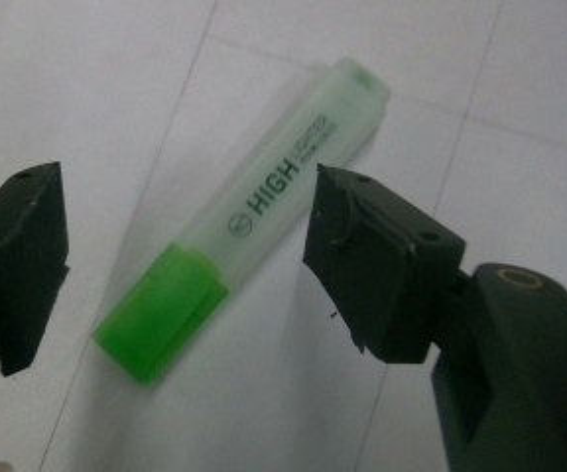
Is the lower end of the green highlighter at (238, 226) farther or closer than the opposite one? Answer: closer
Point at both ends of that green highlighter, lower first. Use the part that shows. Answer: (117, 361) and (373, 74)
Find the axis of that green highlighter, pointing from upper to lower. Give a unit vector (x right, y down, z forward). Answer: (-0.64, 0.75, -0.17)
